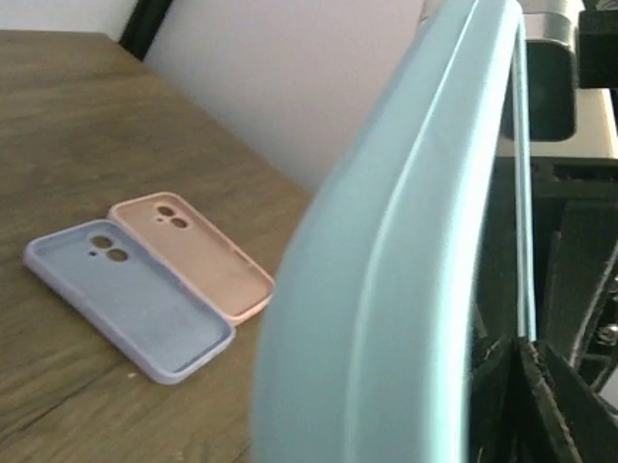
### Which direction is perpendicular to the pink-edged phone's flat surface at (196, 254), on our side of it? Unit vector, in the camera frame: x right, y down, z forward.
(0.46, -0.72, -0.52)

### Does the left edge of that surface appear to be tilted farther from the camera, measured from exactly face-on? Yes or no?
No.

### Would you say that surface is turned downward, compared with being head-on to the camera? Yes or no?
No.

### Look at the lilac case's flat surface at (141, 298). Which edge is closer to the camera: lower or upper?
Lower.

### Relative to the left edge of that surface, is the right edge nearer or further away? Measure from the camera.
Further away.

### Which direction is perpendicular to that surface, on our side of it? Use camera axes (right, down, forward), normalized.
(0.46, -0.73, -0.50)

